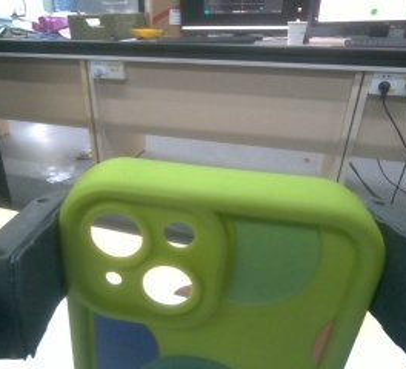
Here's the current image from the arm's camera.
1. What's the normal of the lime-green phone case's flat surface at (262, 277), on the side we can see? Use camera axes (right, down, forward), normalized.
x=-0.02, y=0.30, z=-0.95
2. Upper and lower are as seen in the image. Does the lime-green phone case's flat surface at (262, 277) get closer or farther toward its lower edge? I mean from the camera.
Farther
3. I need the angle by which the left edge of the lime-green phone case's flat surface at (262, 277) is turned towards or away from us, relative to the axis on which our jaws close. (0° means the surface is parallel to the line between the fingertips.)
6 degrees away from us
